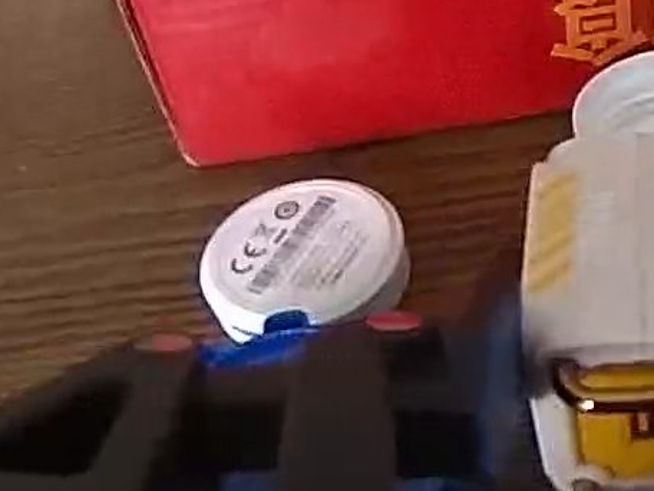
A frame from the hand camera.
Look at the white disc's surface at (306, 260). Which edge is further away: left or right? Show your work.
Normal (right, down, forward): x=-0.25, y=-0.71, z=-0.66
Result: The left edge
